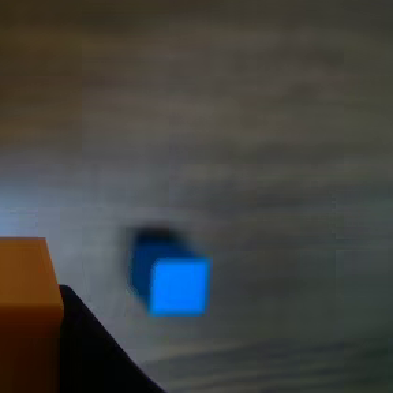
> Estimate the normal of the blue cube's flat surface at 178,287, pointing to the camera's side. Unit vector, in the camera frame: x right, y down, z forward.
x=0.43, y=0.23, z=-0.87
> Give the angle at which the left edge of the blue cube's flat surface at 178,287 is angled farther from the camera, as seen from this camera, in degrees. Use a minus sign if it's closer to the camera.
-25
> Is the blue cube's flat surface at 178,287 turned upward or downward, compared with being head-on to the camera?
Down
